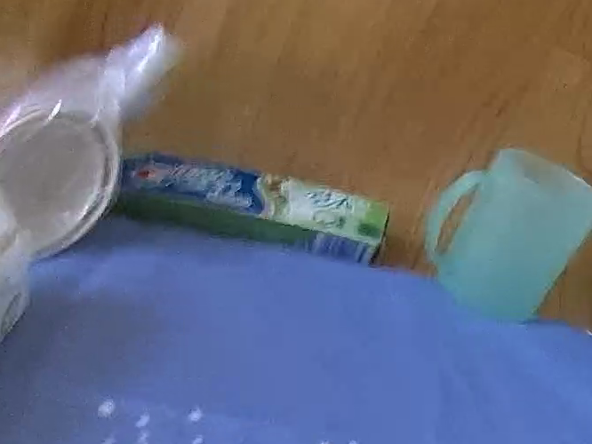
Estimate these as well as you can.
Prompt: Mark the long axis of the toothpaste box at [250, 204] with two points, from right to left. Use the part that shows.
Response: [383, 237] and [116, 180]

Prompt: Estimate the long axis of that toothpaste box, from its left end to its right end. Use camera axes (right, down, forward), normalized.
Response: [0.96, 0.28, -0.03]

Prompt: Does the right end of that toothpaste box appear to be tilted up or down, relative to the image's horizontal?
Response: Down.

